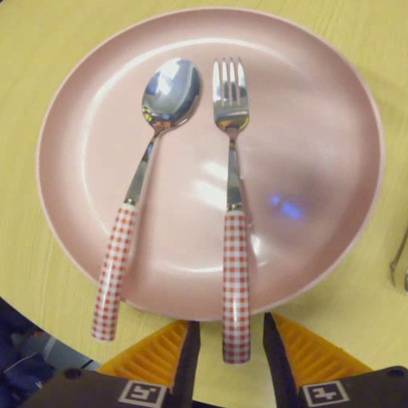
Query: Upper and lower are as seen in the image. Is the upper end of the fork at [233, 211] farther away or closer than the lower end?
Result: Farther away.
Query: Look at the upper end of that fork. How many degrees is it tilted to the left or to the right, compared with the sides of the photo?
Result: Left by 1 deg.
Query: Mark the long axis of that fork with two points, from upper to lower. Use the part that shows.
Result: [230, 57] and [238, 363]
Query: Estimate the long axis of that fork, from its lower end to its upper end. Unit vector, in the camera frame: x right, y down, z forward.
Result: [0.00, -0.98, 0.22]
